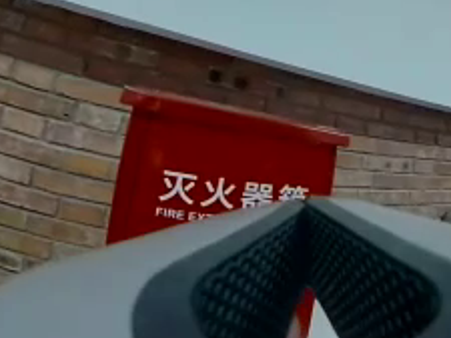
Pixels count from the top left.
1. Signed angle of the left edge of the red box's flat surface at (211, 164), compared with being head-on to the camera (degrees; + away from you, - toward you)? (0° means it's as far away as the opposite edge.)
-8
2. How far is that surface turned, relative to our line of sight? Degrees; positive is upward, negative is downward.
-11
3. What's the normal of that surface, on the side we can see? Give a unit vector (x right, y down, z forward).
(0.18, 0.21, -0.96)
